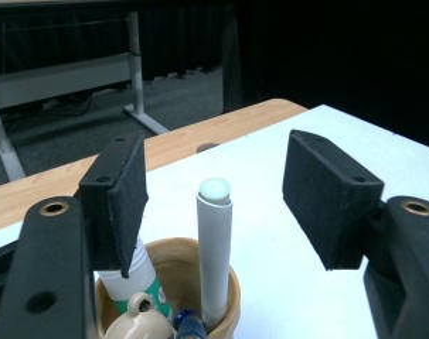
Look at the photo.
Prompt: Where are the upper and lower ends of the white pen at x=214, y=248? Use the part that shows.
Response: x=214, y=178 and x=215, y=327

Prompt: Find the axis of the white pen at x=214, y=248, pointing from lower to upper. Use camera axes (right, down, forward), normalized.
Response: [0.00, -0.77, -0.63]

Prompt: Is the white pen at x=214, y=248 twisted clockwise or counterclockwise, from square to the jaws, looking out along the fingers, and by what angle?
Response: counterclockwise by 3°

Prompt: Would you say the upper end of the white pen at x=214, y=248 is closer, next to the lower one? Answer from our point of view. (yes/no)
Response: yes

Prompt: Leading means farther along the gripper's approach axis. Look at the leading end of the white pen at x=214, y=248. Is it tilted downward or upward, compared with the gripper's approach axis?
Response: downward

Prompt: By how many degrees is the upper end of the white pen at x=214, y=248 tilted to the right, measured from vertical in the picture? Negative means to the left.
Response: 0

